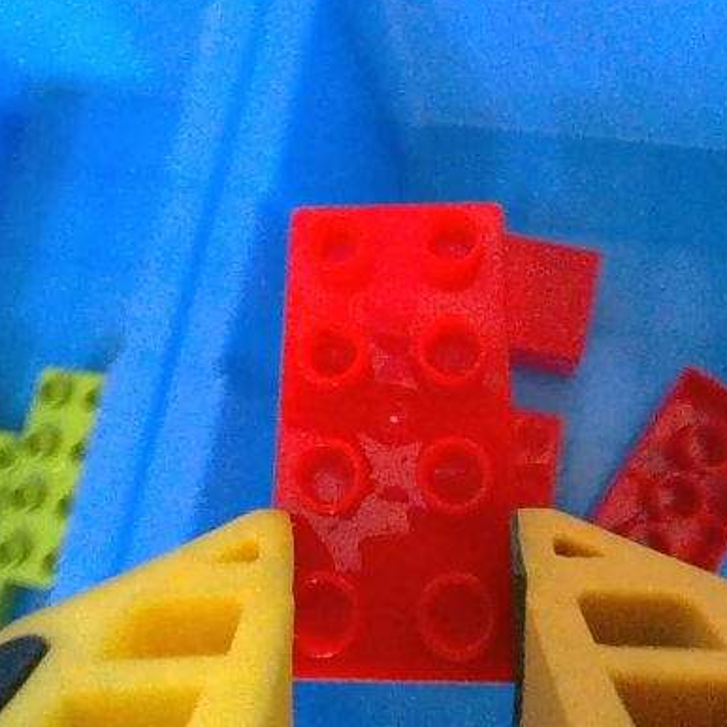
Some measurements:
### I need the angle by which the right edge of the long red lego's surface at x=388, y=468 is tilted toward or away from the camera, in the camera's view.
8° toward

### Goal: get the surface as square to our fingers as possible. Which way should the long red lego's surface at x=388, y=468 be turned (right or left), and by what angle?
turn it 9° right

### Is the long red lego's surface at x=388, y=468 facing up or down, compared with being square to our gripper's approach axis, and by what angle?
44° up

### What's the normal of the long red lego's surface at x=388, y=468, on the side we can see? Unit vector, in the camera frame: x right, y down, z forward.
(-0.17, -0.19, -0.97)

